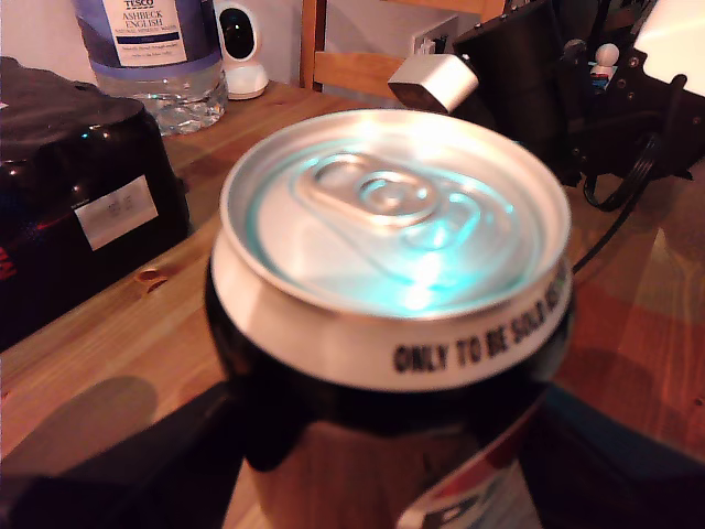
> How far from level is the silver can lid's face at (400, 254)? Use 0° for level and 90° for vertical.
4°
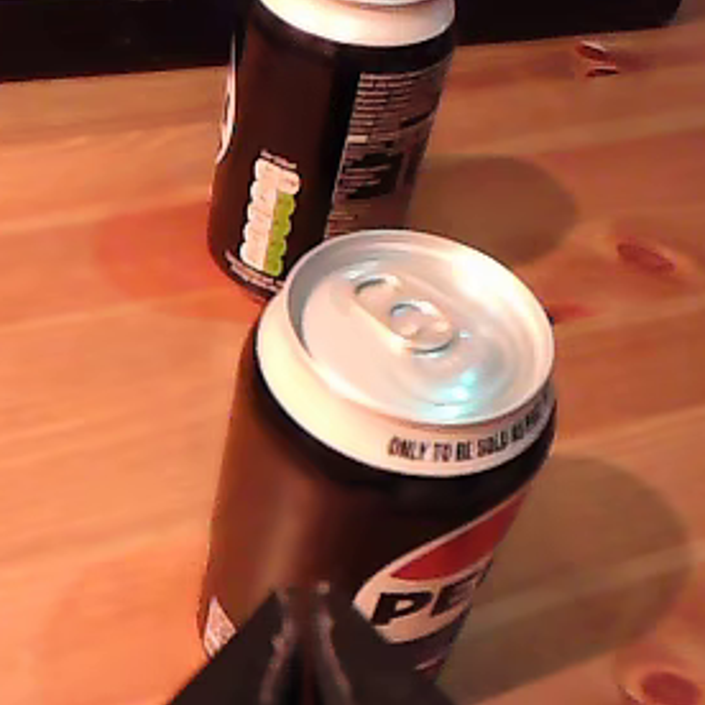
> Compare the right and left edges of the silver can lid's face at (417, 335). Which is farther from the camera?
the right edge
